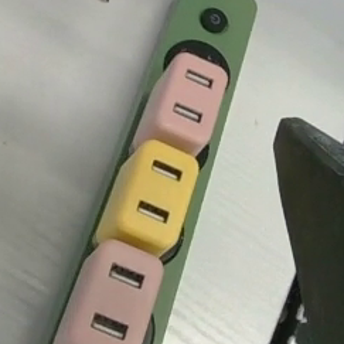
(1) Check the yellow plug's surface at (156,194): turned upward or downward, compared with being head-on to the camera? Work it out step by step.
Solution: Normal (right, down, forward): [0.36, -0.30, -0.89]
Result: Upward
